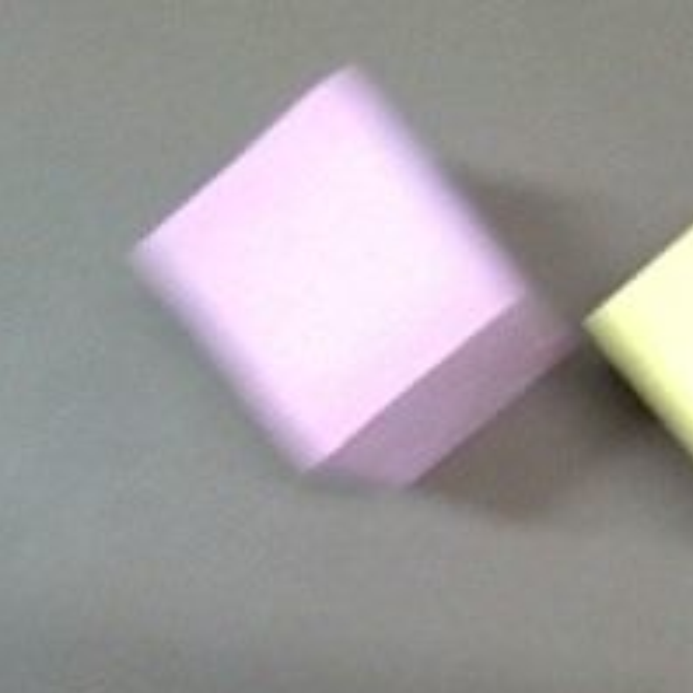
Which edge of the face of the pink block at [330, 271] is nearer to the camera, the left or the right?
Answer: The right edge
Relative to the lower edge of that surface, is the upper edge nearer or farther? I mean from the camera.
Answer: Farther
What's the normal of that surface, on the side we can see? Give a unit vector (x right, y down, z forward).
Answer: (-0.34, -0.20, -0.92)
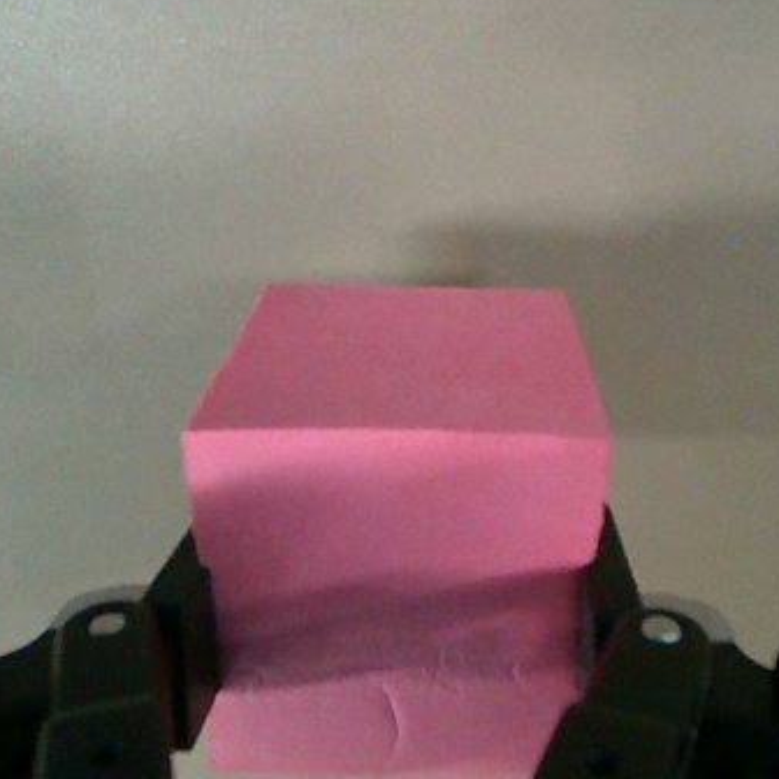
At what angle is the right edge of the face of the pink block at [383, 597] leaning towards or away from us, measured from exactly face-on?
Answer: 3 degrees towards us
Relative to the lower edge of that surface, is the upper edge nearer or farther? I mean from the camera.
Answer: Nearer
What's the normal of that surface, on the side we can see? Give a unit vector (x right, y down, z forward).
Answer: (-0.05, 0.43, -0.90)
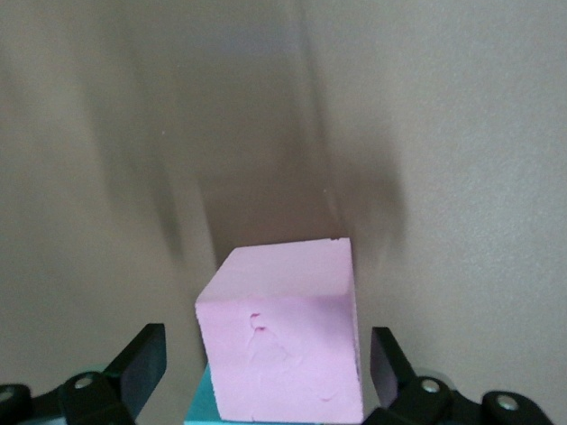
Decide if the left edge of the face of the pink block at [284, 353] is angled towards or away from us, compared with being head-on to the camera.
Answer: Away from us
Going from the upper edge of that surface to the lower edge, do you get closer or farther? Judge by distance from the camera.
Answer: Farther
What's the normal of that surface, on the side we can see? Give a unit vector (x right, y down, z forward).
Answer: (-0.17, 0.28, -0.94)
